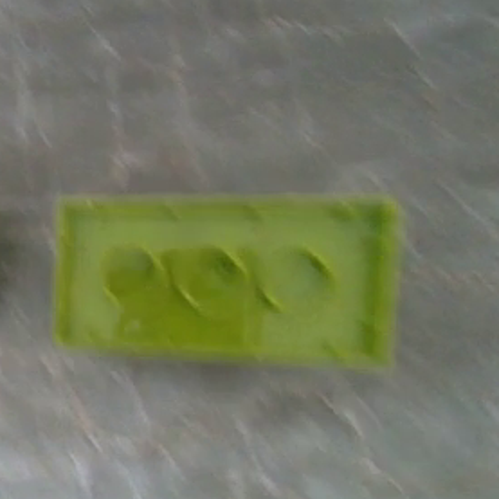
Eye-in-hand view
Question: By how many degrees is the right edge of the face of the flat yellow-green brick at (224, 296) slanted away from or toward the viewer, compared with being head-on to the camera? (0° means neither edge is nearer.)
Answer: 2 degrees away from the viewer

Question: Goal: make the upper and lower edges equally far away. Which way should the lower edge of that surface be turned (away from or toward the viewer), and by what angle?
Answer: 0 degrees

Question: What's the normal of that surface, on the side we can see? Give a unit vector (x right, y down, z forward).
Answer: x=0.07, y=-0.05, z=-1.00

